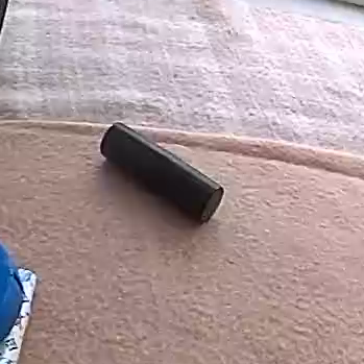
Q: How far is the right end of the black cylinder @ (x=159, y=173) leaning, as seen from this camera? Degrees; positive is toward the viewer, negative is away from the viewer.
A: 20
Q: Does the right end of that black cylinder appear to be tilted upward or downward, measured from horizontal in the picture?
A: Down.
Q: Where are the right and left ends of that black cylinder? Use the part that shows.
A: (x=216, y=211) and (x=101, y=137)
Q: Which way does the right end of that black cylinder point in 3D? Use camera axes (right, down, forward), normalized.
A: (0.81, 0.50, -0.30)
